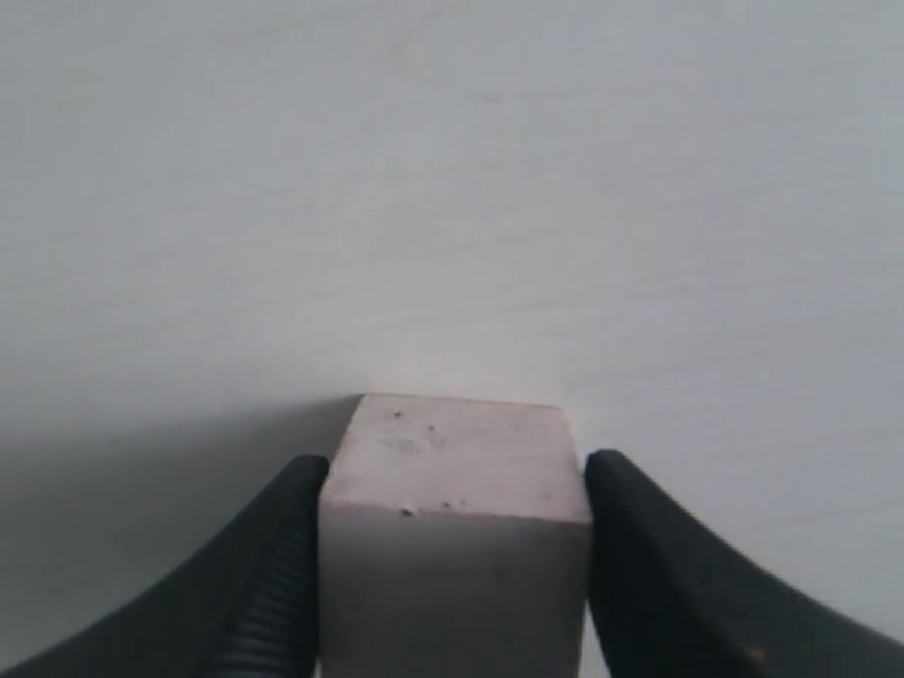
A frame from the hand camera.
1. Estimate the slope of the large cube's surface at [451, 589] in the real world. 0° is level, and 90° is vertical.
3°
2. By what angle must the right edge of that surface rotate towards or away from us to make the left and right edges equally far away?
turn it 2° away from us
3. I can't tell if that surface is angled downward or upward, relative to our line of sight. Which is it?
down
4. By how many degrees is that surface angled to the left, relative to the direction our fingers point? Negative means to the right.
2
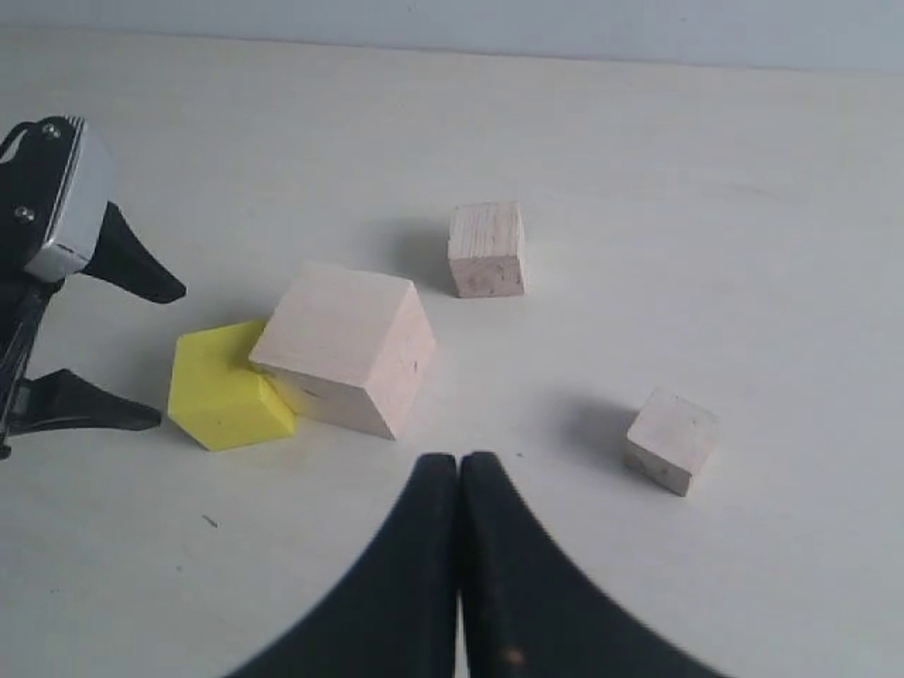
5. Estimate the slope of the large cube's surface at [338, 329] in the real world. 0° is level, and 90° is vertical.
0°
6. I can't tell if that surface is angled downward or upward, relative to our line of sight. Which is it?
up
